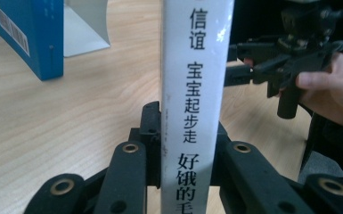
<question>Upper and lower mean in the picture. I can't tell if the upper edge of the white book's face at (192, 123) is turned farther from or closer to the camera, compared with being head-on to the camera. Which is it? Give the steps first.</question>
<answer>Normal (right, down, forward): x=0.06, y=0.33, z=-0.94
Result: closer to the camera</answer>
